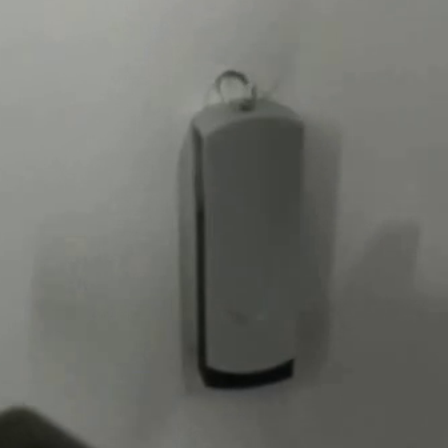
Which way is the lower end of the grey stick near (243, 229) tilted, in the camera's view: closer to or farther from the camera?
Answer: farther from the camera
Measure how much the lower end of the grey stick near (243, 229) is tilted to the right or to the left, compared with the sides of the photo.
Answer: to the right by 1°
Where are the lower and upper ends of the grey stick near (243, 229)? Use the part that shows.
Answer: (245, 389) and (241, 70)
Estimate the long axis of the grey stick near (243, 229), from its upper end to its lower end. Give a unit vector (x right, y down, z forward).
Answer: x=0.01, y=0.94, z=0.33
